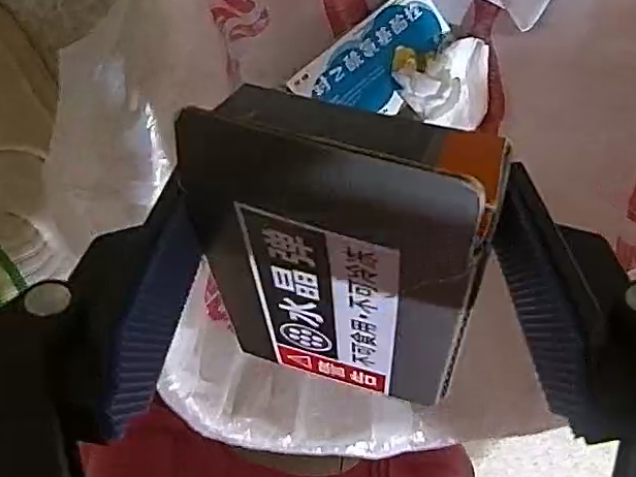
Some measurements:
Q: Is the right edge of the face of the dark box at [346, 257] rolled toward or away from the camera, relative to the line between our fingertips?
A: Toward
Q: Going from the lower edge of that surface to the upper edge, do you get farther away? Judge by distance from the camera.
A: Nope
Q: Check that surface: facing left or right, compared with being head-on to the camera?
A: Left
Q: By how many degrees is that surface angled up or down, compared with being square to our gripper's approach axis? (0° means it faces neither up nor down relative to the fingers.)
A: Down by 14°
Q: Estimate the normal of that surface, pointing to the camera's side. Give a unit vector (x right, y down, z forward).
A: [-0.31, 0.73, -0.61]
